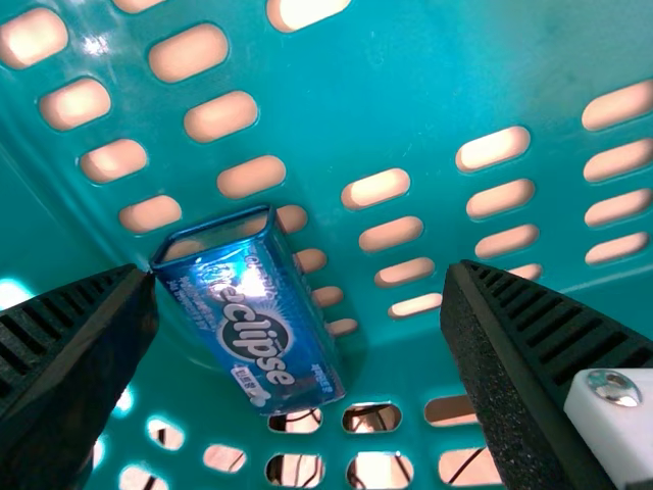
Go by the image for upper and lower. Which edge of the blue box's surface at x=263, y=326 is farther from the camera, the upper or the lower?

lower

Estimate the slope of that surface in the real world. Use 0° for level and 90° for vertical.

1 degree

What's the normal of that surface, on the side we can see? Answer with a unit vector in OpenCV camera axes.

[0.02, 0.52, -0.85]

